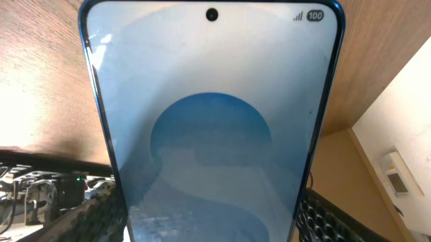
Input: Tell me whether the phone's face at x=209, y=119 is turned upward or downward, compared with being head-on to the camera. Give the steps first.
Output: Normal (right, down, forward): (-0.01, 0.40, -0.91)
Result: Down.
